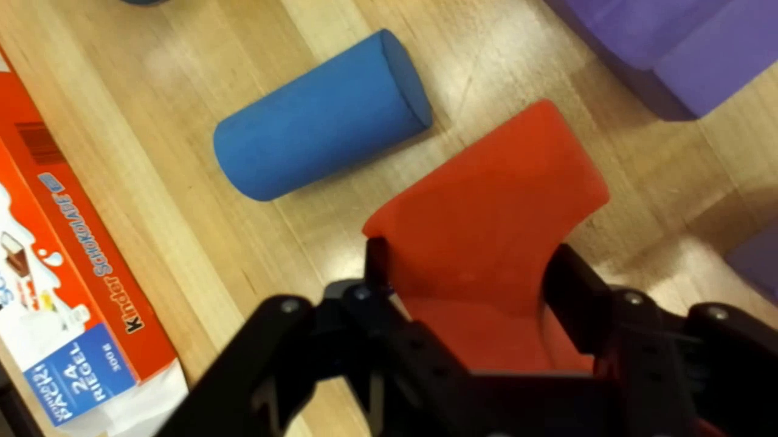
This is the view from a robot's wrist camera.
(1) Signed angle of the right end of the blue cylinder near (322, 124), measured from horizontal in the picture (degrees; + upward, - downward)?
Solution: 28
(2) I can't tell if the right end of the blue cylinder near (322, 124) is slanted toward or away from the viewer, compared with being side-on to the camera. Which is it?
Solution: toward the viewer
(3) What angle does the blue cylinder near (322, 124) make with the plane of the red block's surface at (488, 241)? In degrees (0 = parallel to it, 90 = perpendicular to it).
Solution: 12°
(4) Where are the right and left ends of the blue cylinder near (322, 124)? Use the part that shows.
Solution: (418, 73) and (226, 176)
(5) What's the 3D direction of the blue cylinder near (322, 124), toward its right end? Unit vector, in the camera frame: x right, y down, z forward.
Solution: x=0.86, y=-0.36, z=-0.36
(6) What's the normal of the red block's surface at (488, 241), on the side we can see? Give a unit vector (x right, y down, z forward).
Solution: x=-0.14, y=0.08, z=-0.99
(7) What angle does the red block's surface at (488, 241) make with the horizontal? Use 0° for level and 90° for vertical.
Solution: 12°
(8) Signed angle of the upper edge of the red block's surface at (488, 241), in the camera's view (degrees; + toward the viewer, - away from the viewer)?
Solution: 7
